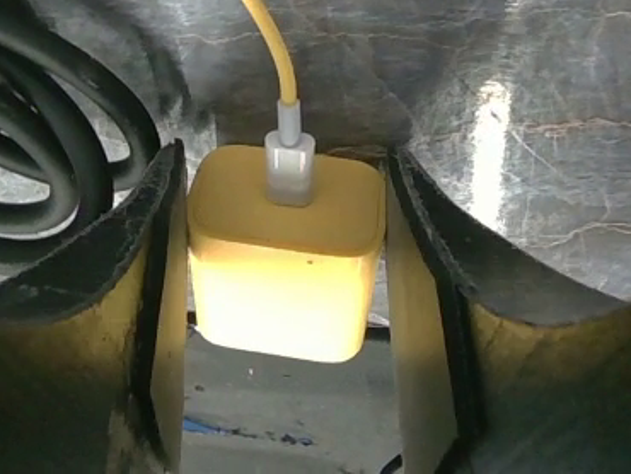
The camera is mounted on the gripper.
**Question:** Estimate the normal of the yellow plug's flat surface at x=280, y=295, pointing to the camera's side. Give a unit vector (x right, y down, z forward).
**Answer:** x=-0.12, y=0.74, z=-0.66

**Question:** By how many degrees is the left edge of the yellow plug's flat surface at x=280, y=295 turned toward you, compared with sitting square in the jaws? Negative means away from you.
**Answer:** -8

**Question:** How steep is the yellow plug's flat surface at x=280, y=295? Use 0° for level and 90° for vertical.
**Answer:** 3 degrees.

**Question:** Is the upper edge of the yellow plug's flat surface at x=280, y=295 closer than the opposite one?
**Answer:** Yes.

